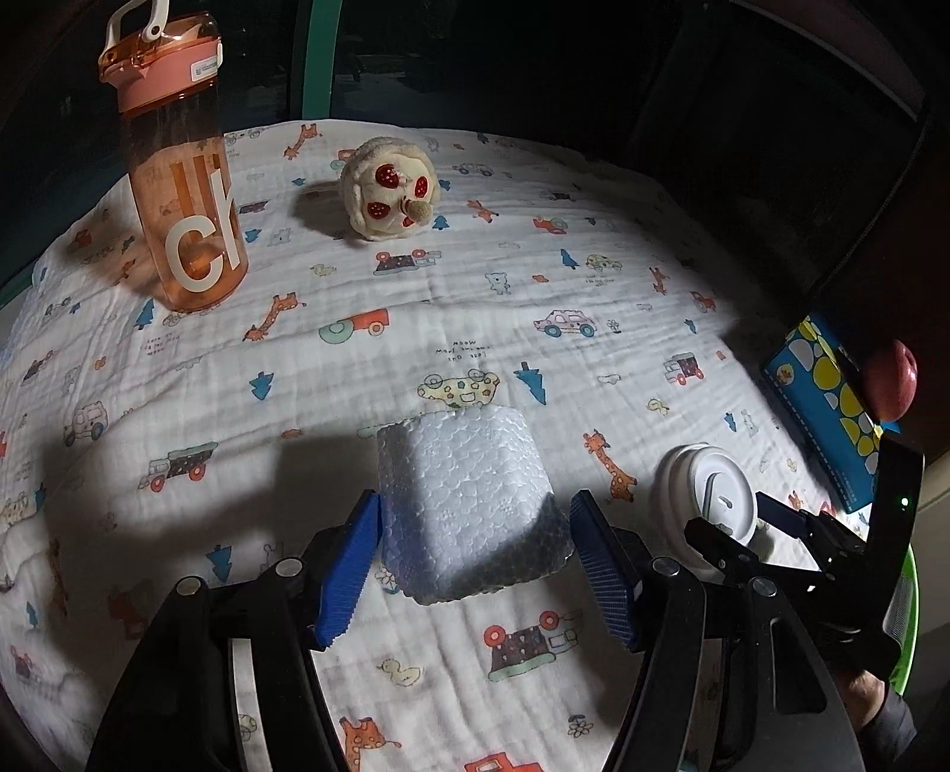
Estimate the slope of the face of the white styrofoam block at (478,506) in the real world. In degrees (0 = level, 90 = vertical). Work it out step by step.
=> Normal (right, down, forward): x=0.10, y=-0.55, z=-0.83
Up: x=0.21, y=-0.56, z=-0.80
Result: 7°
